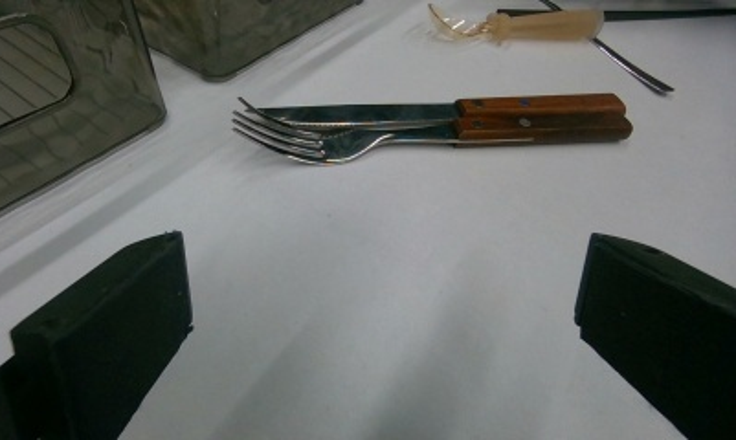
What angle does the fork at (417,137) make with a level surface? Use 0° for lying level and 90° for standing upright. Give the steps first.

Ends: left (236,151); right (631,122)
Axis, right to left (right, down, forward): x=-0.98, y=0.10, z=-0.19
Up: x=0.14, y=-0.60, z=-0.79
Result: 2 deg

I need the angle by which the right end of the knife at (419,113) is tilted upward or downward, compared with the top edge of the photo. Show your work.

Ends: right (626,101); left (243,123)
Result: Up by 3 deg

